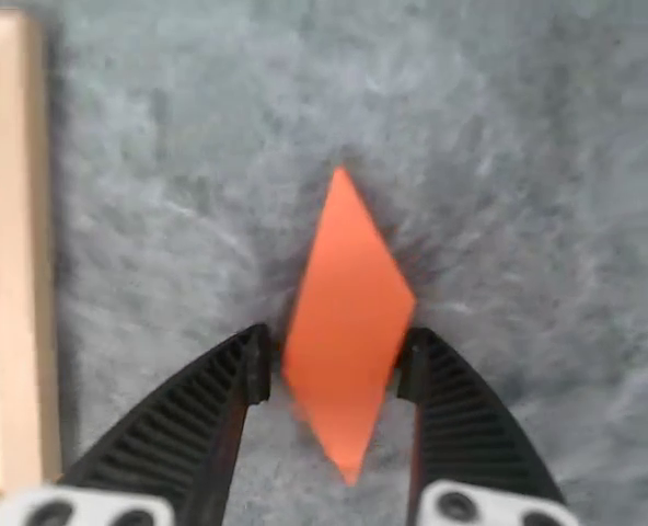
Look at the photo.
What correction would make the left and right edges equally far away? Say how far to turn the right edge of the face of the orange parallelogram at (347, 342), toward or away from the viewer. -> turn it 3 degrees toward the viewer
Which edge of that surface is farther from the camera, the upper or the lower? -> lower
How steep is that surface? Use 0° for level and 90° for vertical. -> 3 degrees
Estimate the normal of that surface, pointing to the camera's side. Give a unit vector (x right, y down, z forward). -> [0.01, 0.22, -0.98]
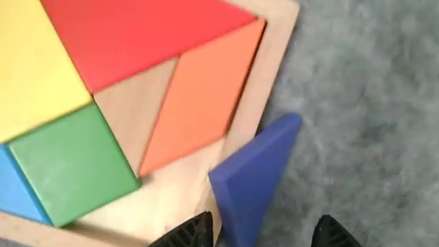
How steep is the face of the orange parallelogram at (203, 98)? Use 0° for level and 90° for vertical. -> 3 degrees
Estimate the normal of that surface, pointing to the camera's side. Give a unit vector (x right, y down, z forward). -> [0.04, -0.02, -1.00]
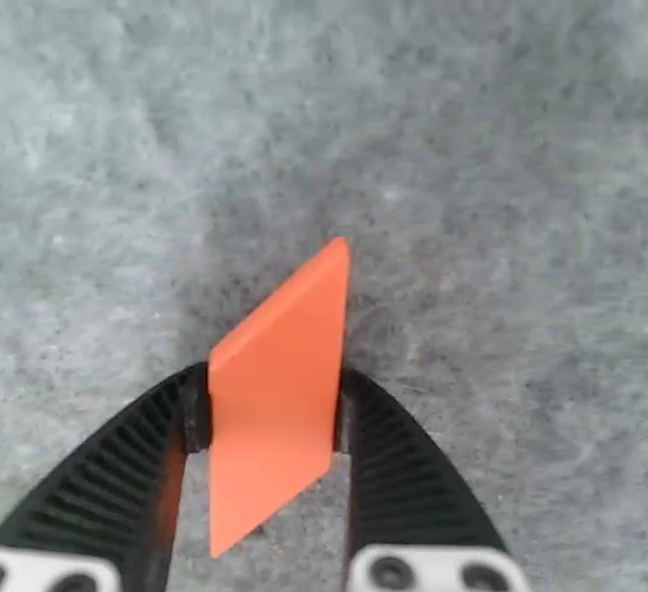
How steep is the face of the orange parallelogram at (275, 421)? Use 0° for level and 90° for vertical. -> 3 degrees
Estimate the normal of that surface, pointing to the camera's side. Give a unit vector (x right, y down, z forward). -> [0.14, 0.38, -0.91]
